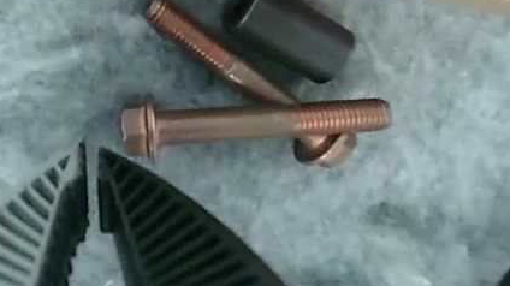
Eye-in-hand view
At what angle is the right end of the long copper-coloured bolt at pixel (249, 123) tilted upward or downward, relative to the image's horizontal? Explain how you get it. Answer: Ends: right (391, 115); left (122, 130)
Result: Upward by 3°.
